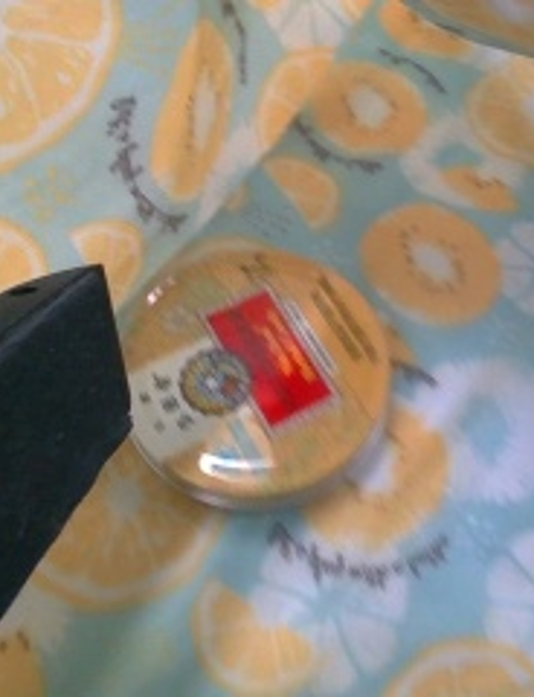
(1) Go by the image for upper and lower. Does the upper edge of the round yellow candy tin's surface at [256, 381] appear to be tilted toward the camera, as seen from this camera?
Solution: no
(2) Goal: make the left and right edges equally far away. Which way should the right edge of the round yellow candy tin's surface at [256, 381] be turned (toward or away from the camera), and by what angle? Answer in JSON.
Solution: {"turn": "away", "degrees": 2}
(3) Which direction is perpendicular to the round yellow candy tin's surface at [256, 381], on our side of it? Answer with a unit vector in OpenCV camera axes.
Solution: [-0.02, -0.44, -0.90]
